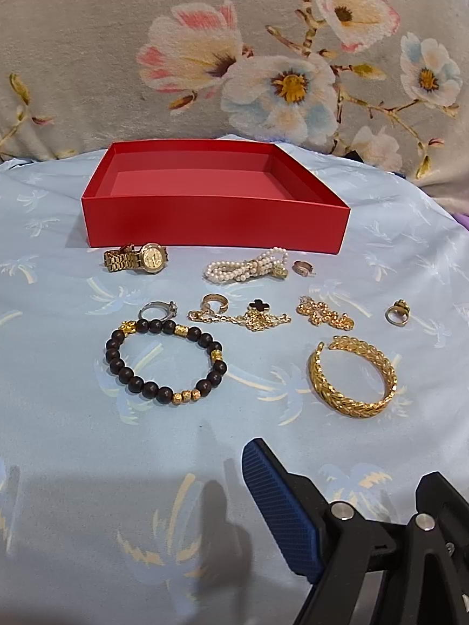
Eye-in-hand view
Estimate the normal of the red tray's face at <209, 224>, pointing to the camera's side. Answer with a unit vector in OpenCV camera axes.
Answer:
[0.14, 0.66, -0.74]
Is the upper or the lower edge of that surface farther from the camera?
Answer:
the lower edge
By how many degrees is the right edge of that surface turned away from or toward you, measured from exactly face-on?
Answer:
7° away from me
